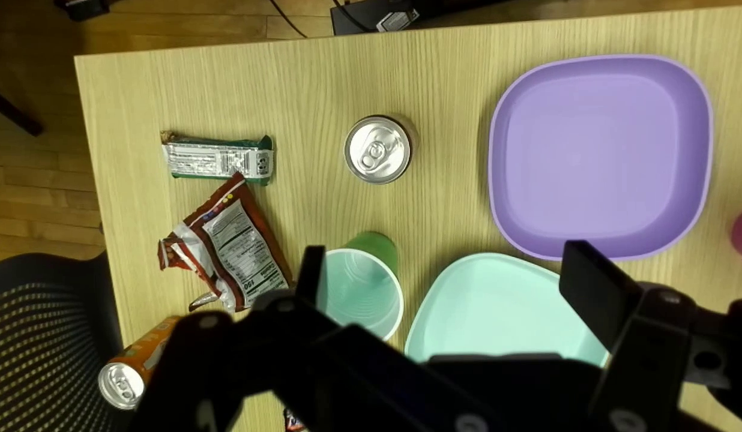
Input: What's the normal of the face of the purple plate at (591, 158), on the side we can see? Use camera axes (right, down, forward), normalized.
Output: x=-0.16, y=0.24, z=-0.96
